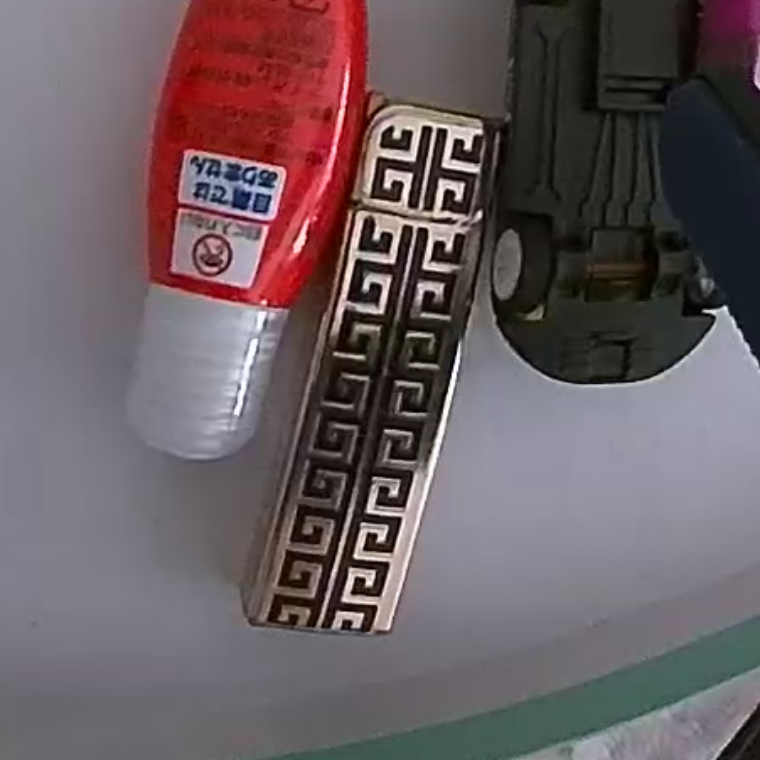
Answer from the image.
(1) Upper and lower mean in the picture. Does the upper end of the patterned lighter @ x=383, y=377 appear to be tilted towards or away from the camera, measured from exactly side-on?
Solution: towards the camera
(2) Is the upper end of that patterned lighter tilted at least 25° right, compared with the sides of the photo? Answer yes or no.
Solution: no
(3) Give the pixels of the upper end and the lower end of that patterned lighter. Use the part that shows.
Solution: x=442, y=108 and x=310, y=638
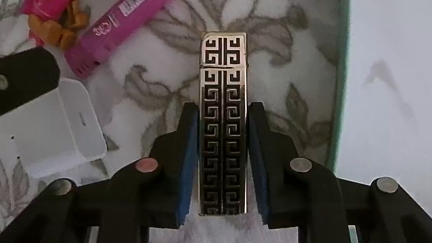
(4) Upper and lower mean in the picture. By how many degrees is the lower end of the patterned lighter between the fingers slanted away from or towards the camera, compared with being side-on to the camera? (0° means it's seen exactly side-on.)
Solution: 7° away from the camera
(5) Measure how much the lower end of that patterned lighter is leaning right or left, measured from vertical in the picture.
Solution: 0°
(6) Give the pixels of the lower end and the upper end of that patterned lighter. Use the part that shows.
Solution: x=222, y=215 and x=223, y=32
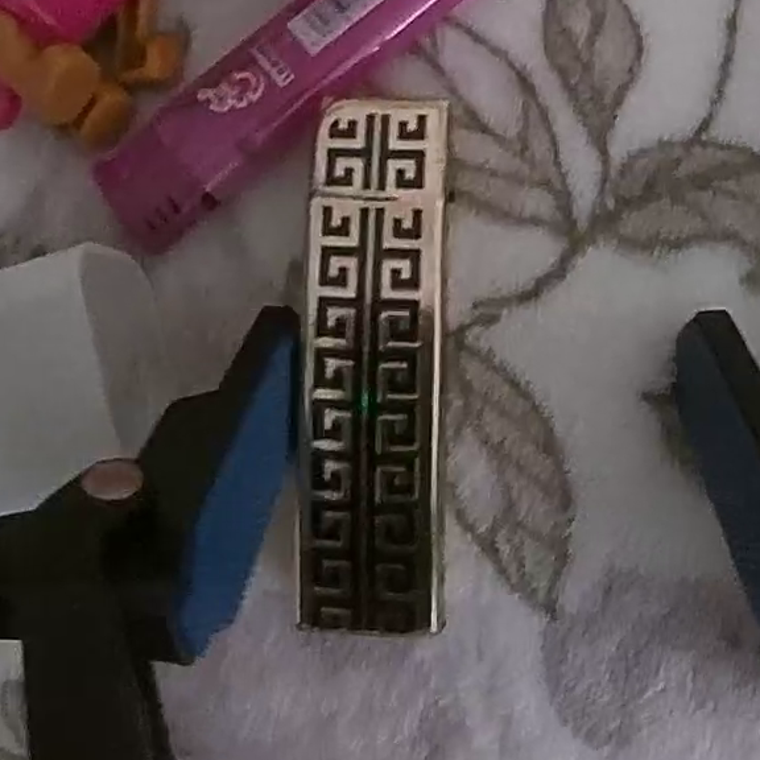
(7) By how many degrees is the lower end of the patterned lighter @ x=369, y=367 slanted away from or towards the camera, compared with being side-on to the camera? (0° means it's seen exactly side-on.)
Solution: 0°
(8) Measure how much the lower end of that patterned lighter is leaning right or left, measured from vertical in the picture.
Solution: 2° left
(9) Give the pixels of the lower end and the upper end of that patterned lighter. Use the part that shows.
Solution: x=363, y=633 and x=382, y=99
